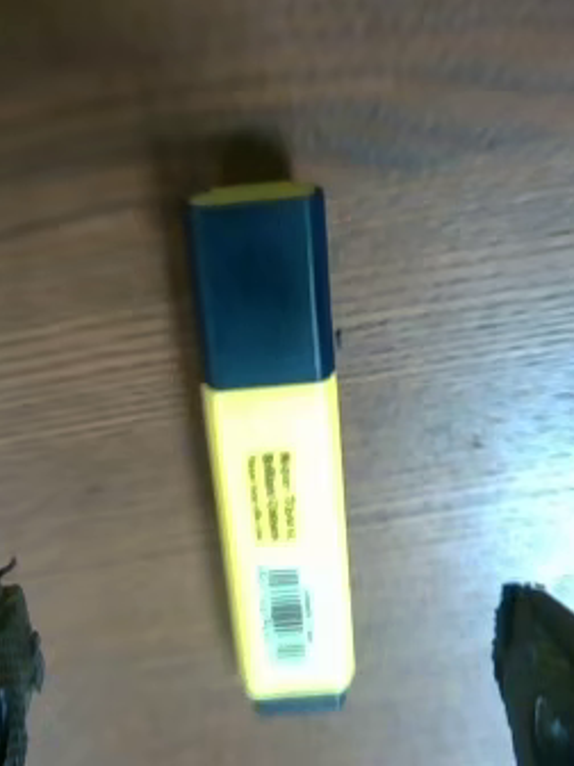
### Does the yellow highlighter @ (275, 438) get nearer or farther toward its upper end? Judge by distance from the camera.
nearer

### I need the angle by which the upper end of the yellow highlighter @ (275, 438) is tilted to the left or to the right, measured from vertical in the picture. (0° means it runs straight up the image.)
left by 5 deg

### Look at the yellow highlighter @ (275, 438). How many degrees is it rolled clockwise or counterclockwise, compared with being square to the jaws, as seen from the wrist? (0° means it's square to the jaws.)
CCW by 5 deg

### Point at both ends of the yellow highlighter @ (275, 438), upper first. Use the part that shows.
(251, 185) and (301, 711)

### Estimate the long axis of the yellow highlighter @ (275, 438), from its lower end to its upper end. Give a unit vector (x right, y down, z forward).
x=-0.08, y=-0.90, z=-0.42

